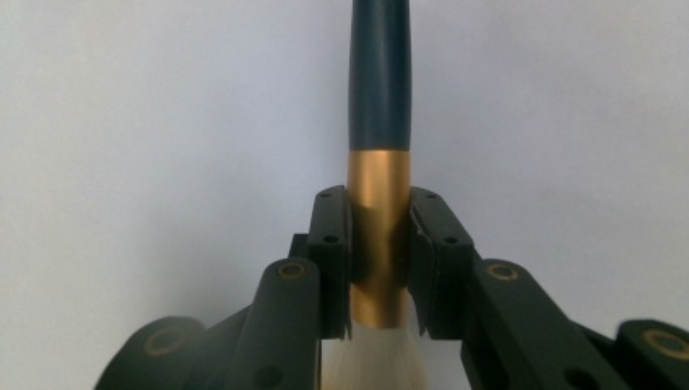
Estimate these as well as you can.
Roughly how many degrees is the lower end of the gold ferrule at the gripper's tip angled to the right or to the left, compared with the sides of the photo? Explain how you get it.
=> Ends: lower (376, 327); upper (380, 150)
Result: left by 1 degree
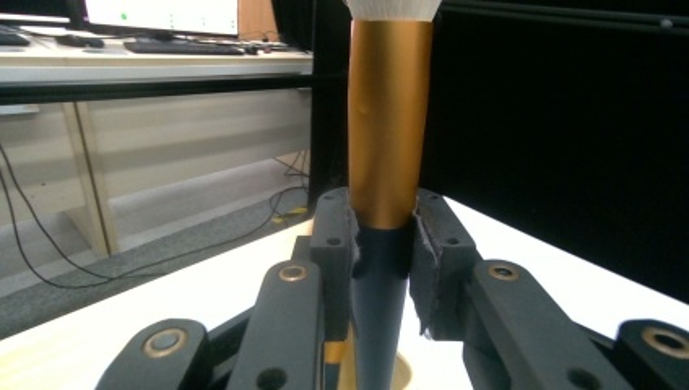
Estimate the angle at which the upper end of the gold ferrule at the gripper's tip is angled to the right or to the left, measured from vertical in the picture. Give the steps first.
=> Ends: upper (390, 20); lower (382, 228)
Result: right by 2 degrees
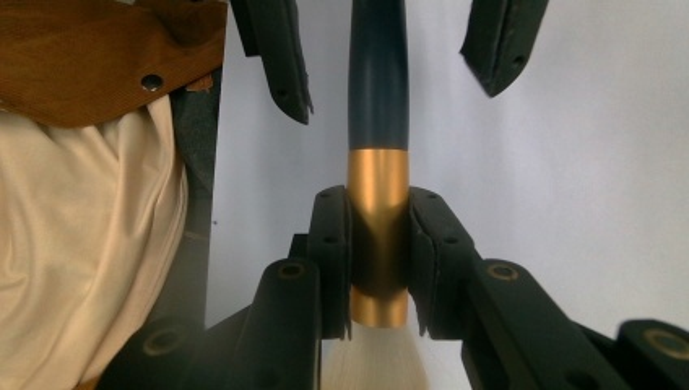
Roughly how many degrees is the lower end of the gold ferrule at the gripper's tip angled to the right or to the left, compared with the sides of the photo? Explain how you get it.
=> Ends: lower (377, 327); upper (381, 150)
Result: left by 1 degree
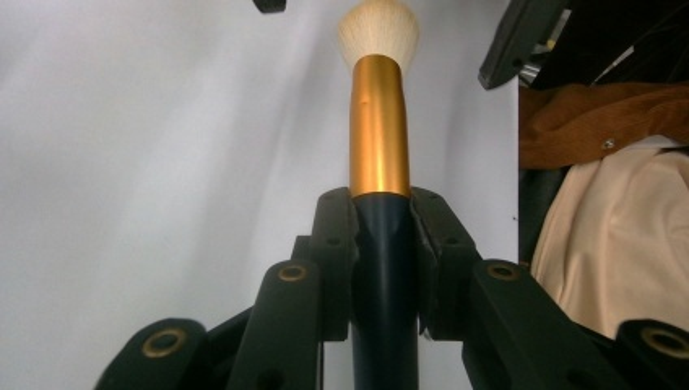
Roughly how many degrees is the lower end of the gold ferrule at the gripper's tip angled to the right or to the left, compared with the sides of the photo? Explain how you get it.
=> Ends: lower (379, 196); upper (377, 55)
Result: right by 1 degree
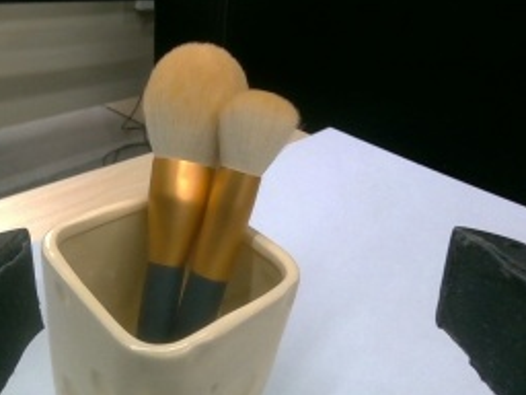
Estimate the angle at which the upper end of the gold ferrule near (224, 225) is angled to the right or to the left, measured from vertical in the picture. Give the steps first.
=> Ends: upper (239, 172); lower (208, 278)
Result: right by 16 degrees
